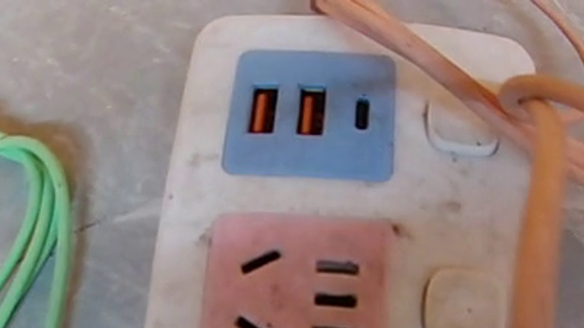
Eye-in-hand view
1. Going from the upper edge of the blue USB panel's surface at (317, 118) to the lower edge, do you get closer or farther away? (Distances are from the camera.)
closer
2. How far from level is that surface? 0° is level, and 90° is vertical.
4 degrees
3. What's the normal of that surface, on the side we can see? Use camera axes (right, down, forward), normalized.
(-0.01, -0.44, -0.90)
